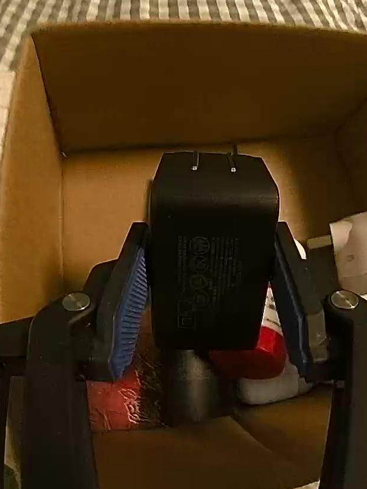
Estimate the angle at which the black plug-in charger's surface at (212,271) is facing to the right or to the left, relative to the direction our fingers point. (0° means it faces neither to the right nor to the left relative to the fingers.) 0°.
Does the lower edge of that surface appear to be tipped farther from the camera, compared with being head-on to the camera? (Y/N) Y
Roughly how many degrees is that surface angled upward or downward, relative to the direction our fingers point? Downward by 3°.
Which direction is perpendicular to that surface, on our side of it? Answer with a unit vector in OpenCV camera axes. [-0.04, 0.57, -0.82]
